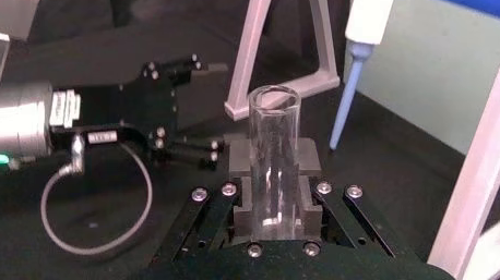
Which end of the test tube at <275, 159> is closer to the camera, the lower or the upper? upper
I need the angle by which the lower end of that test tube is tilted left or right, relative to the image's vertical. 1° left
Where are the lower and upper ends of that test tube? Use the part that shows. <274, 240> and <276, 85>
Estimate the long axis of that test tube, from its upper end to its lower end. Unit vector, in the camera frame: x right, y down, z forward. x=-0.01, y=0.90, z=0.44
